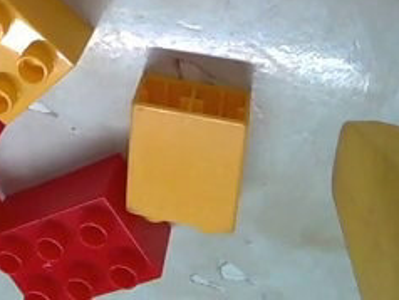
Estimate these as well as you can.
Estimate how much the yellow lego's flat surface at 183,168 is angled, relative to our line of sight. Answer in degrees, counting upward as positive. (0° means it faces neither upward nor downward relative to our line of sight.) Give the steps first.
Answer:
Normal (right, down, forward): (-0.13, 0.61, -0.78)
Result: -40
